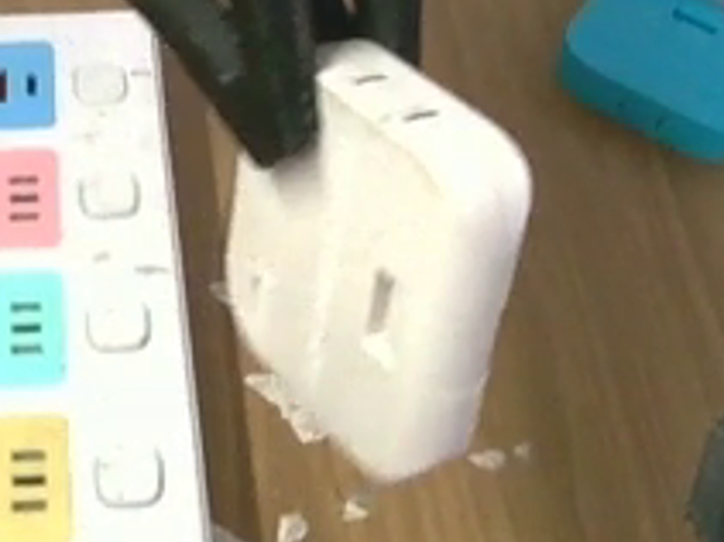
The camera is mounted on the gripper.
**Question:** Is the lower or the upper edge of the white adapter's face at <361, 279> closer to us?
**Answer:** Upper

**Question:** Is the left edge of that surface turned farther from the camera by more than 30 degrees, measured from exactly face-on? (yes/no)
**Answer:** Yes

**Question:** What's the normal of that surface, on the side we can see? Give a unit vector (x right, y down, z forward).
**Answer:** x=-0.77, y=0.25, z=-0.58

